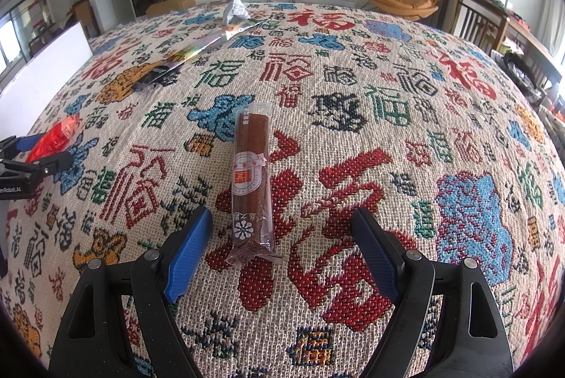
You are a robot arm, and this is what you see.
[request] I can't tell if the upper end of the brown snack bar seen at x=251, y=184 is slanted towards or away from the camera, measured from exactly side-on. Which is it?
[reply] away
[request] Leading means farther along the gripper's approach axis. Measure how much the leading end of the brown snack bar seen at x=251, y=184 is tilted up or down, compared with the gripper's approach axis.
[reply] up by 36 degrees
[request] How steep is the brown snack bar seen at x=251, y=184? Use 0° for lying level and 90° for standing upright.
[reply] 1 degree
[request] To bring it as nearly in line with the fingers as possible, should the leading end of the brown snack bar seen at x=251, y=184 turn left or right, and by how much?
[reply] turn it right by 6 degrees
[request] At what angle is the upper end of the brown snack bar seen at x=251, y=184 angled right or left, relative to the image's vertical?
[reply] left by 1 degree
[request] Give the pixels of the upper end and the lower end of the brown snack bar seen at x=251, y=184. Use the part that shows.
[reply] x=251, y=103 and x=254, y=264
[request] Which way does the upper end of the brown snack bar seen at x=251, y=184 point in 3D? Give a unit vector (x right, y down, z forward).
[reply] x=-0.09, y=-0.87, z=0.49
